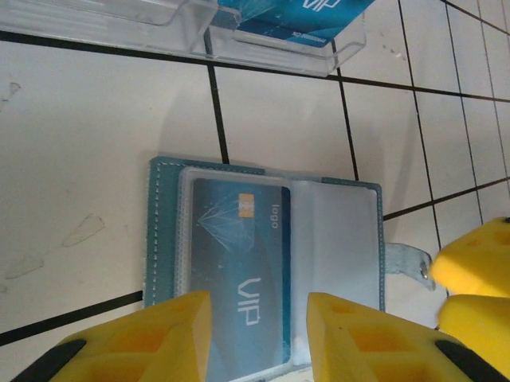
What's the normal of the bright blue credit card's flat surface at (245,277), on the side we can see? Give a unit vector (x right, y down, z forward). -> (0.57, -0.09, -0.82)
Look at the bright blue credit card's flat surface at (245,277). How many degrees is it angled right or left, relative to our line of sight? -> right by 33°
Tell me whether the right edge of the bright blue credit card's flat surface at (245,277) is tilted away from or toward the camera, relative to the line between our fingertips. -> away
